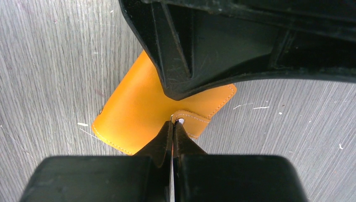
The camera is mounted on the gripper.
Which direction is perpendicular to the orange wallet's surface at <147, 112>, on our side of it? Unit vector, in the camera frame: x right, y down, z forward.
[0.22, 0.43, -0.88]
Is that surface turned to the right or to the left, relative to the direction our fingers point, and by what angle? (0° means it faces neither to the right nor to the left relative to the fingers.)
13° to the right
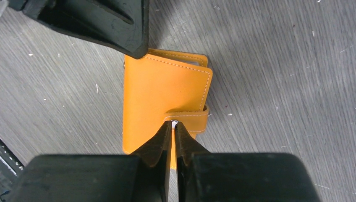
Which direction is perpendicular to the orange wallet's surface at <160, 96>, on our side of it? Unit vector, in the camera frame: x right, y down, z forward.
[-0.16, 0.30, -0.94]
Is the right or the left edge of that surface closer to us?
the right edge
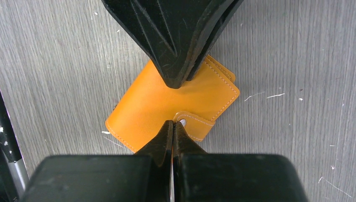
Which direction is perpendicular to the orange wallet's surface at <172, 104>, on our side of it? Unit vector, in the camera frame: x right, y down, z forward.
[0.03, 0.20, -0.98]
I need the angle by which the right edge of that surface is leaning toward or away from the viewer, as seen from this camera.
0°
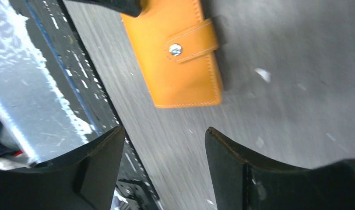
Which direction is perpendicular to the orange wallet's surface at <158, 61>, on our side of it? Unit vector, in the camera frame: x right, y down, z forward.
[-0.41, 0.45, -0.79]
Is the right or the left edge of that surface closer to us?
the right edge
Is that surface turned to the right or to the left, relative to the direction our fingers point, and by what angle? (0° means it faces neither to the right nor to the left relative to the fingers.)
28° to the left
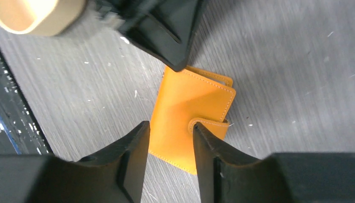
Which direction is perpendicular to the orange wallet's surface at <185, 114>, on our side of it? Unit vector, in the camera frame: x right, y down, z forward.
[-0.23, 0.19, -0.95]
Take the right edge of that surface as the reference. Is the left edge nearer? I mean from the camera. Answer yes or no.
no
